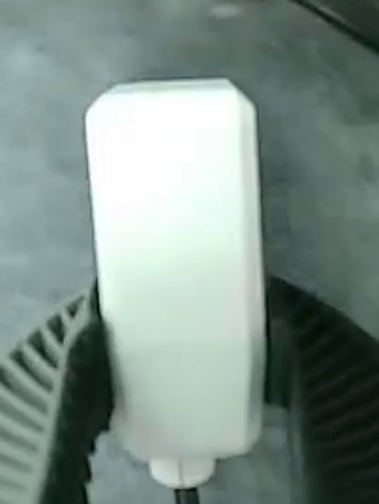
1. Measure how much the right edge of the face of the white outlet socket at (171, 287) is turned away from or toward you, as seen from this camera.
4 degrees toward
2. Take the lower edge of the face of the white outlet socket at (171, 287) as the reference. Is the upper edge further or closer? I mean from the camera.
closer
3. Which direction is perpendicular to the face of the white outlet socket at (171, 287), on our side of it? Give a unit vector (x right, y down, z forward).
x=-0.04, y=0.31, z=-0.95
